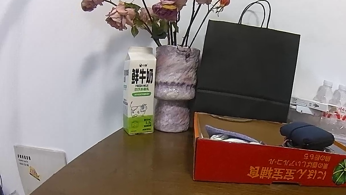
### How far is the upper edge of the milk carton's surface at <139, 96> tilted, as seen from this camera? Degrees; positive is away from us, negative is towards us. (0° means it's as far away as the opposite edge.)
-6

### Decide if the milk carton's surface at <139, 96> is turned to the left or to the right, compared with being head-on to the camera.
to the right

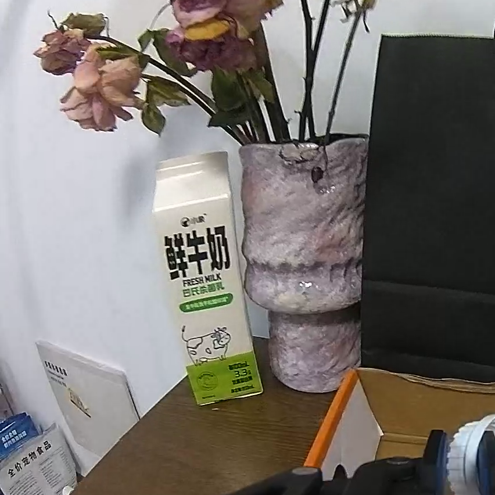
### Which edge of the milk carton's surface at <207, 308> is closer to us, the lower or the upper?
the upper edge

